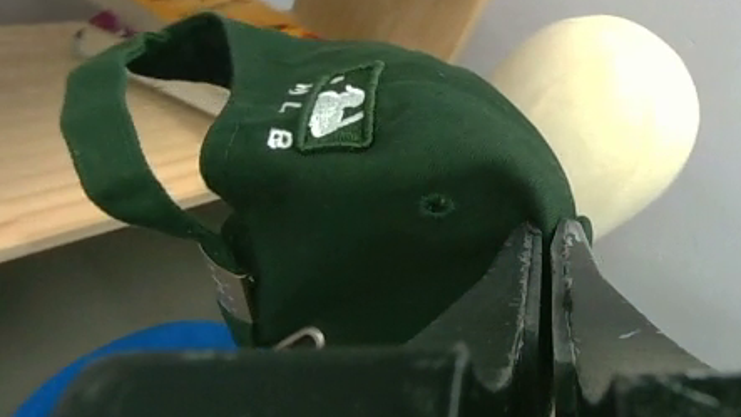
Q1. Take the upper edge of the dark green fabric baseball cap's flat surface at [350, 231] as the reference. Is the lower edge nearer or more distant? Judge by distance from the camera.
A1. more distant

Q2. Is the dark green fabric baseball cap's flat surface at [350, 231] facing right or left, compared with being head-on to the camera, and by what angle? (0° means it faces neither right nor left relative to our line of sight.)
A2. left by 26 degrees

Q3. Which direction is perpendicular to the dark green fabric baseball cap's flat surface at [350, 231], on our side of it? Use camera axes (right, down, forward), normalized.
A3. (-0.39, 0.35, -0.85)

